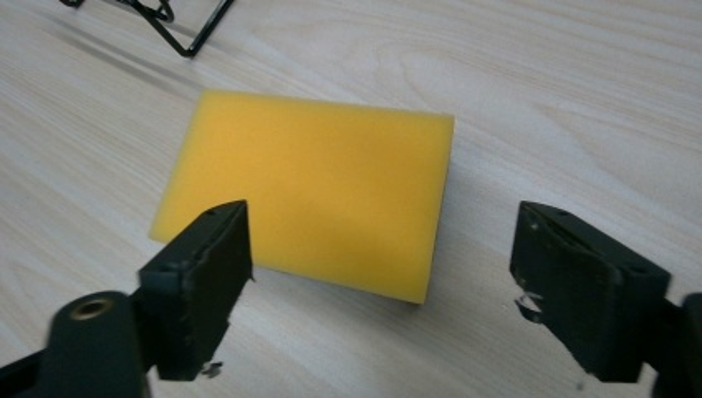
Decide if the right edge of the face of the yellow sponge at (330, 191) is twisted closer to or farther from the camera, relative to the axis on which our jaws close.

closer to the camera

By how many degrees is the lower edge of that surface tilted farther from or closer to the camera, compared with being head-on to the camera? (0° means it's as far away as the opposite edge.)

17° closer to the camera

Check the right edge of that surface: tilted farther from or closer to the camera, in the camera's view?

closer to the camera

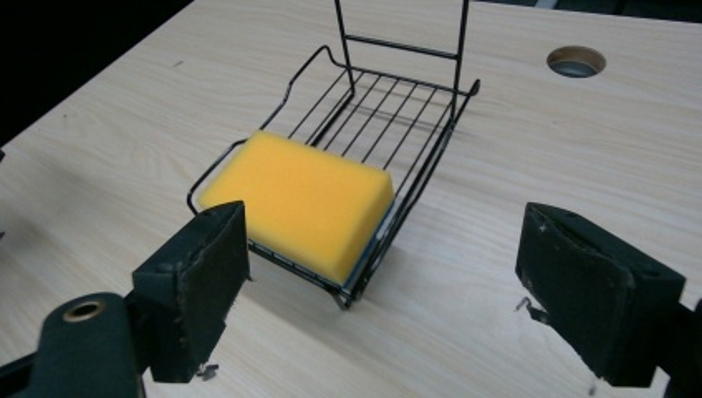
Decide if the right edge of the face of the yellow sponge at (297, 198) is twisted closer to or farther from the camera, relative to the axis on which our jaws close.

closer to the camera

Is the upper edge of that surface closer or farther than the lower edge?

farther

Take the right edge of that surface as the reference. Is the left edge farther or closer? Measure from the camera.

farther

